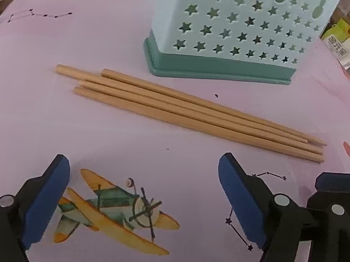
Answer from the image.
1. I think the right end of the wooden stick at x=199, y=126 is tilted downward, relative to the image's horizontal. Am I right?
Yes.
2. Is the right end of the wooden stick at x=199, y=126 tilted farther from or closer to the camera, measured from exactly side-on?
Farther.
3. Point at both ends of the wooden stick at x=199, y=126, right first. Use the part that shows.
x=324, y=160 and x=73, y=89
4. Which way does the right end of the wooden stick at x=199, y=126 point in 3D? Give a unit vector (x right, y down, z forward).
[0.95, 0.27, 0.16]
